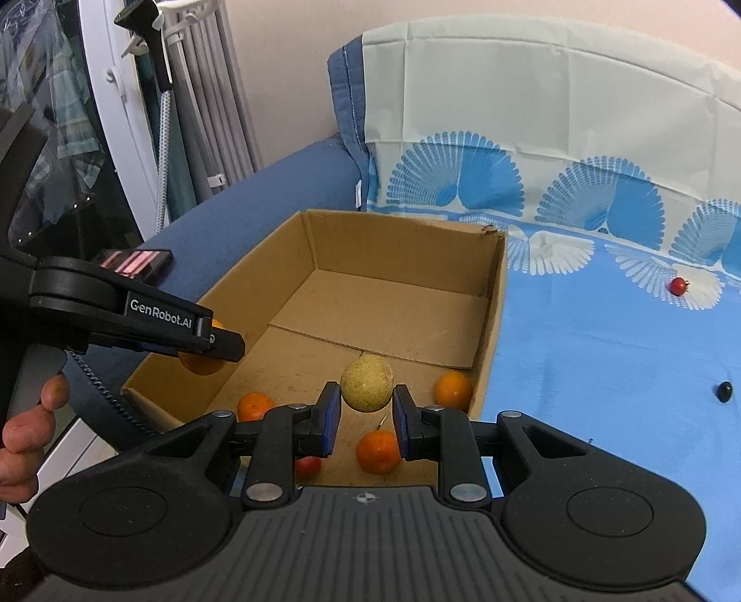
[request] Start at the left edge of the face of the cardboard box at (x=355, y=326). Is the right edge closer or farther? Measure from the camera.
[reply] closer
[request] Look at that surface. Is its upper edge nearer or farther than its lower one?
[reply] farther
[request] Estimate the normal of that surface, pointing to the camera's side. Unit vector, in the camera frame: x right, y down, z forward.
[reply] x=-0.11, y=-0.75, z=-0.65
